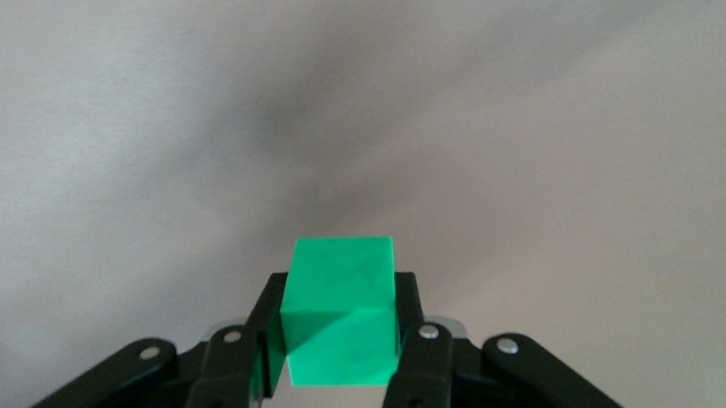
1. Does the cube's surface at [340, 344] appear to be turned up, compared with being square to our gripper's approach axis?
No.
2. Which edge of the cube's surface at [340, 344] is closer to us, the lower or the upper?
Upper.
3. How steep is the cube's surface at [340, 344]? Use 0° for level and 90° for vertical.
4°.
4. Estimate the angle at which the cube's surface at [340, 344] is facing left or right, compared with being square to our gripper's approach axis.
Left by 4°.
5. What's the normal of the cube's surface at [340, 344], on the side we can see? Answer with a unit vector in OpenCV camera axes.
[-0.06, 0.52, -0.85]
